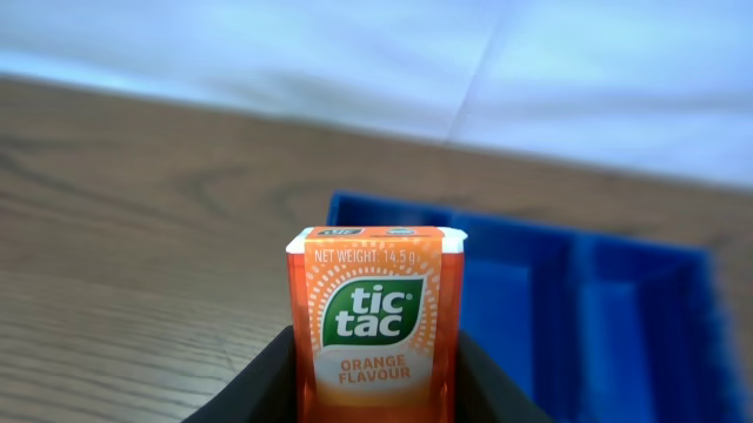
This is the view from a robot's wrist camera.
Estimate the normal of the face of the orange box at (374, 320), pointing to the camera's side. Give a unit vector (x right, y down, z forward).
x=0.00, y=0.19, z=-0.98
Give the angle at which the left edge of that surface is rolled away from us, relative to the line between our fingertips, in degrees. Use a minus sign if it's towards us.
-2
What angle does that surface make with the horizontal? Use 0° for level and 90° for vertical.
37 degrees
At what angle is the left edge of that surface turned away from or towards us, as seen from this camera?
away by 1 degree
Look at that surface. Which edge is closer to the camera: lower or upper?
upper
